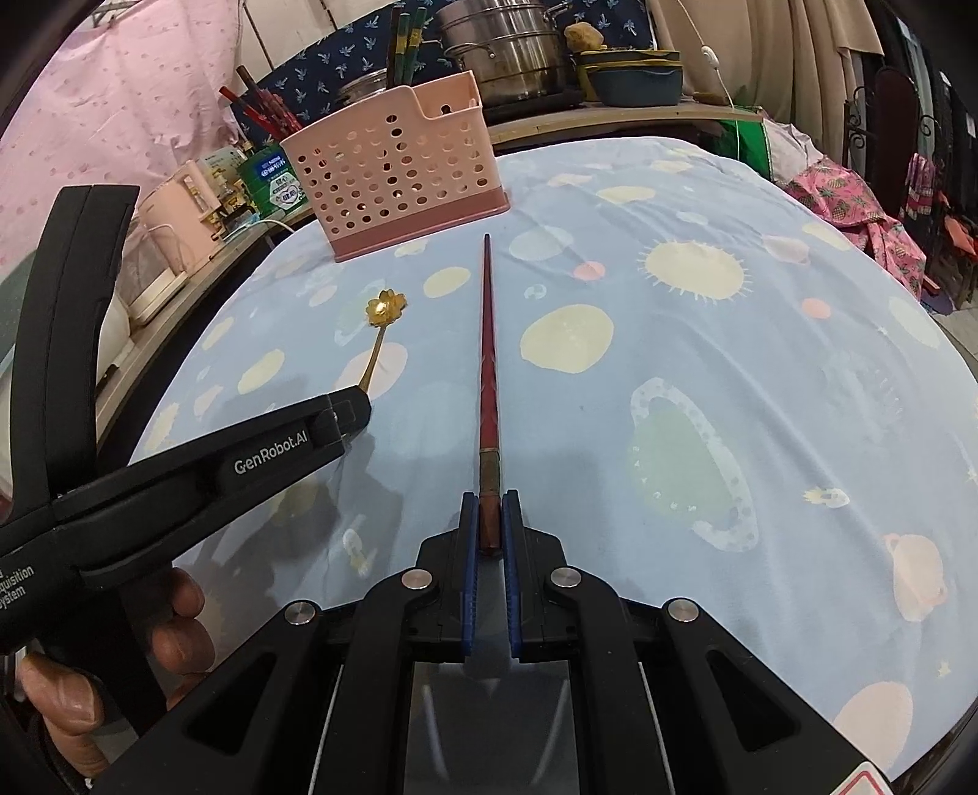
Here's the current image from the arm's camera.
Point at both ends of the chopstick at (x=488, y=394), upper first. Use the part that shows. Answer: (x=487, y=234) and (x=490, y=554)
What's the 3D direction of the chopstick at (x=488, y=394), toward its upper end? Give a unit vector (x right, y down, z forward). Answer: (-0.01, -0.72, 0.69)
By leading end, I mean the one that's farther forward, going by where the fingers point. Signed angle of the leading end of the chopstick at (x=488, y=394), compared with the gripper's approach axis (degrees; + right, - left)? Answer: -1
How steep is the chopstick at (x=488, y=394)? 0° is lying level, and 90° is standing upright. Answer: 1°
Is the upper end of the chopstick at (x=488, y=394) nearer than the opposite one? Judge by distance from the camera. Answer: no
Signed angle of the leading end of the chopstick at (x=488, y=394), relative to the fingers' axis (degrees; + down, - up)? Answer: -33
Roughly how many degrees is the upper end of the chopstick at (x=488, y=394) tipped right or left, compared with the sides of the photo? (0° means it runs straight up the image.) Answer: left by 1°
